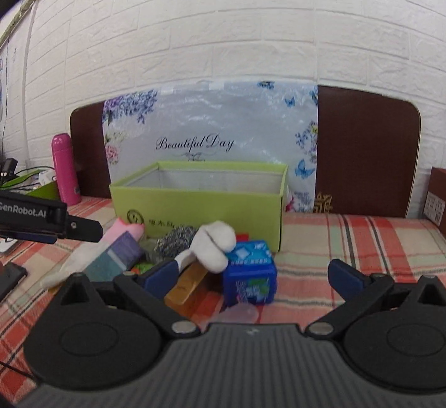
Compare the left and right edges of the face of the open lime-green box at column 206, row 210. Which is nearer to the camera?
right
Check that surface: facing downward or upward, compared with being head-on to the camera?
down
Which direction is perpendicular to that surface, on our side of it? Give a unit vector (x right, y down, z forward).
[-0.30, 0.42, -0.86]
